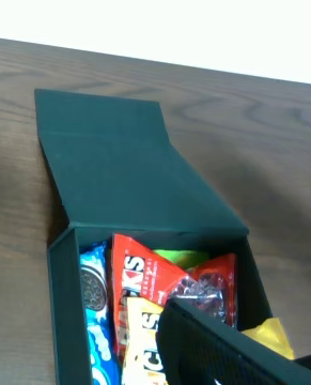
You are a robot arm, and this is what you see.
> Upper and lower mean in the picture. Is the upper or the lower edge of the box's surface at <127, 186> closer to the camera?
the lower edge
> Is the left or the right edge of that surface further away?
the right edge
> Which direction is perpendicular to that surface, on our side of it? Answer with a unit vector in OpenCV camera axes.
[0.39, -0.77, -0.50]
